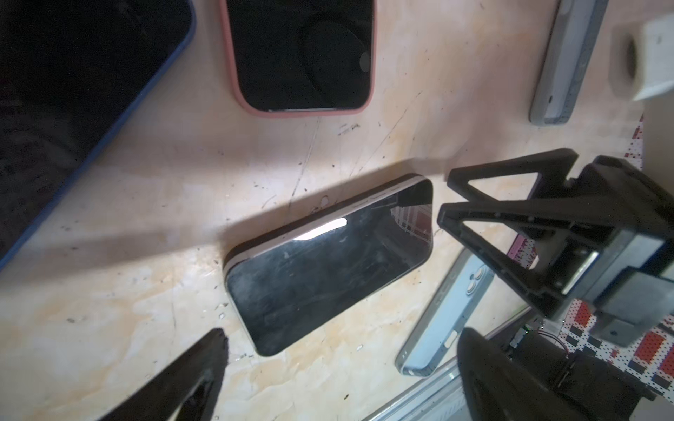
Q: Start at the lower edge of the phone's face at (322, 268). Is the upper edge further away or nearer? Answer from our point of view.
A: nearer
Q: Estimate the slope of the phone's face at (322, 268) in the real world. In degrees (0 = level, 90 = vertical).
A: 1°
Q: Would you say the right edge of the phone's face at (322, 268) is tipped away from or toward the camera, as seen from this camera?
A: away
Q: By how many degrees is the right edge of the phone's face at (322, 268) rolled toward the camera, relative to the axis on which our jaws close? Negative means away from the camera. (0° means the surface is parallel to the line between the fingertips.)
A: -30
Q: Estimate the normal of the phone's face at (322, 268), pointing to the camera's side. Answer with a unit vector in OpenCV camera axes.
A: [0.49, 0.31, -0.81]
